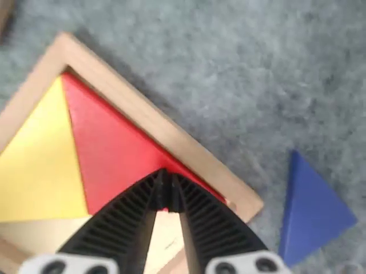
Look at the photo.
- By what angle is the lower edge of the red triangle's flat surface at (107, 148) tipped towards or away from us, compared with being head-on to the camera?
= away by 19°
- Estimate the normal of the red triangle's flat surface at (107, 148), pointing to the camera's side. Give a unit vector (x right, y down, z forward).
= x=0.01, y=0.28, z=-0.96
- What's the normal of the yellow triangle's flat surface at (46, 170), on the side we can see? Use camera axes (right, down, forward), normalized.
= x=-0.04, y=0.25, z=-0.97
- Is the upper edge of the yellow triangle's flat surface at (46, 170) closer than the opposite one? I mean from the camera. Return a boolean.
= true
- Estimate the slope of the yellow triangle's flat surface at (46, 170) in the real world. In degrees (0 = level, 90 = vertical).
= 1°
